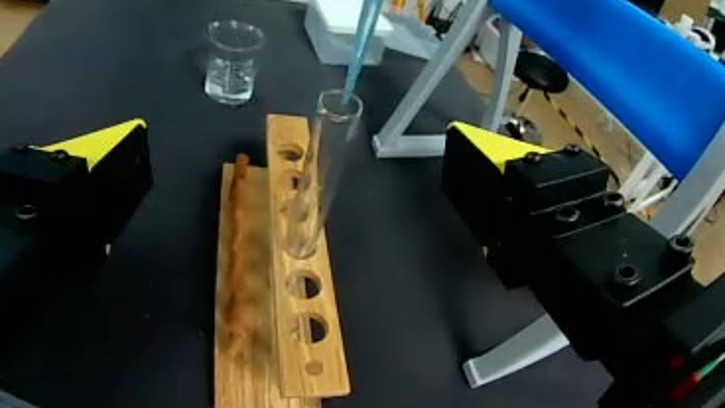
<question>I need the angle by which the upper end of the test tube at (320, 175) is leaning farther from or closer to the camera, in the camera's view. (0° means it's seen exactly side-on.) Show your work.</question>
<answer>Ends: upper (347, 91); lower (291, 257)
Axis, lower to upper (right, down, forward): [0.26, -0.59, -0.76]
Result: Closer by 50°.</answer>
